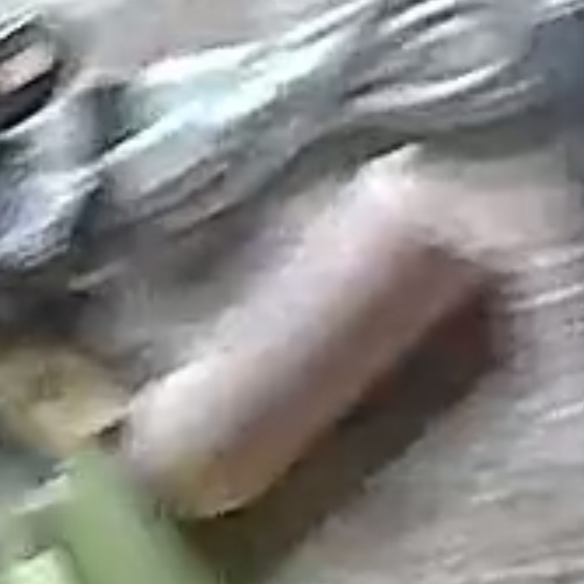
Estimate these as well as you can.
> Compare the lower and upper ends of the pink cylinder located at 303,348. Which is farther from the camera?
Lower.
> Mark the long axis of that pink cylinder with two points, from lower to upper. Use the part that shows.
155,498 and 452,198
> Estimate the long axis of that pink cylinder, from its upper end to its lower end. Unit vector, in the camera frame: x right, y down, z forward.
x=-0.67, y=0.68, z=0.30
